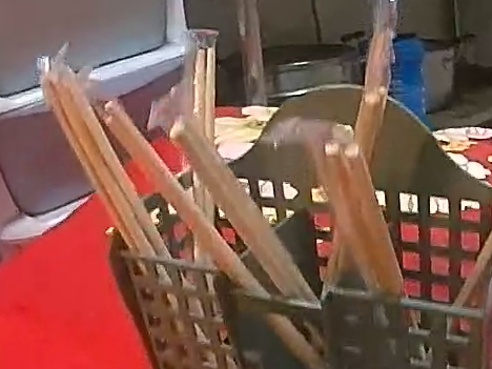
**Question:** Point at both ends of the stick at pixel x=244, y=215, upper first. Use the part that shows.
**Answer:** x=179, y=121 and x=310, y=308

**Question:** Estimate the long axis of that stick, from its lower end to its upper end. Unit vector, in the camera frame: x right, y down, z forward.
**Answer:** (-0.45, -0.67, -0.59)

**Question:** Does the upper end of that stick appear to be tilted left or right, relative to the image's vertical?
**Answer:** left

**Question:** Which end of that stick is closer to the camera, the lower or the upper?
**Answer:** upper

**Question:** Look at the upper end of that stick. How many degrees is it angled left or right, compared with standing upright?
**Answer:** 20° left

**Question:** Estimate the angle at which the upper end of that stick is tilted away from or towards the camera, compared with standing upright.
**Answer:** 18° towards

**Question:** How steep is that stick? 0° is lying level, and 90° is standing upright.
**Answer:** 64°

